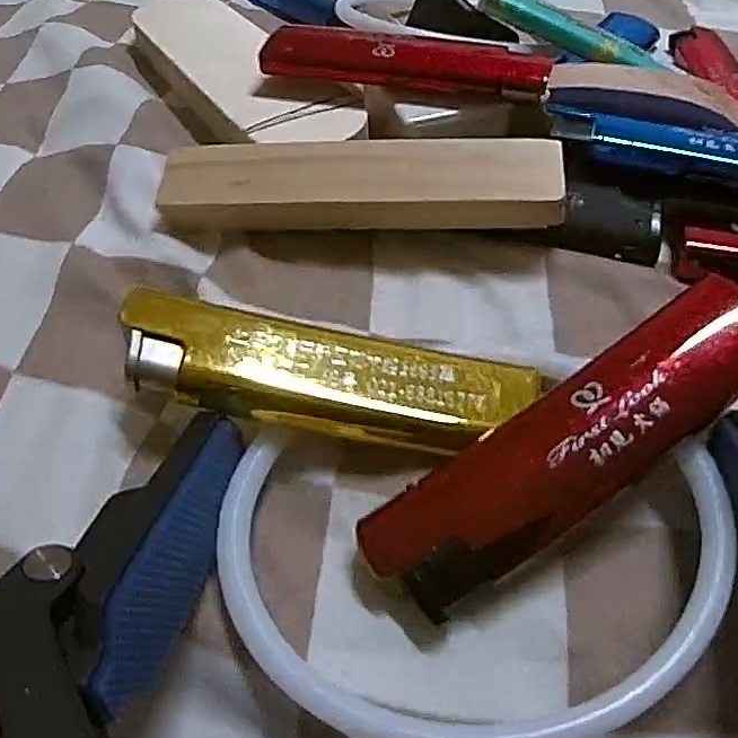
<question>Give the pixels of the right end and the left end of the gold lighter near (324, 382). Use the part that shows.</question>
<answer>(536, 421) and (115, 331)</answer>
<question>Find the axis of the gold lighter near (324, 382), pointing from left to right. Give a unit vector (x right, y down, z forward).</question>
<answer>x=0.98, y=0.20, z=0.02</answer>
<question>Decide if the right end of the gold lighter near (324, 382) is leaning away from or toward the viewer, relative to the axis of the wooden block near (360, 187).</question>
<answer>away from the viewer</answer>
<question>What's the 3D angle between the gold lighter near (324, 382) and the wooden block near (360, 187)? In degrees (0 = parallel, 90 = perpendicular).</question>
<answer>15 degrees</answer>
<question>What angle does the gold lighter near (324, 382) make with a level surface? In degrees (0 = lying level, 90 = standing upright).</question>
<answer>12 degrees</answer>
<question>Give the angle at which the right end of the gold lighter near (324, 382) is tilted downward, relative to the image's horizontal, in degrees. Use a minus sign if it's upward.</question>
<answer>12</answer>
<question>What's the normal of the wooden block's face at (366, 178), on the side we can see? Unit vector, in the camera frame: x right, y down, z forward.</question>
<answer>x=-0.15, y=-0.36, z=-0.92</answer>
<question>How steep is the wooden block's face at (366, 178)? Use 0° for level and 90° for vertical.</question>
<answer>15 degrees</answer>
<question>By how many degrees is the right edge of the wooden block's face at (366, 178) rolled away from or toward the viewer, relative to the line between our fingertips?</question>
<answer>2 degrees toward the viewer</answer>
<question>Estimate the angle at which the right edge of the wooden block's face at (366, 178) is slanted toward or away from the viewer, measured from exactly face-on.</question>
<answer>10 degrees toward the viewer</answer>
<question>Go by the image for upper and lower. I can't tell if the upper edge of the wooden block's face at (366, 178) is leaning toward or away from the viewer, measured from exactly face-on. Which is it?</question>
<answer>away from the viewer</answer>
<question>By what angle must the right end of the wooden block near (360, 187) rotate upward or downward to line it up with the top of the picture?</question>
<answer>turn it 1 degree downward</answer>
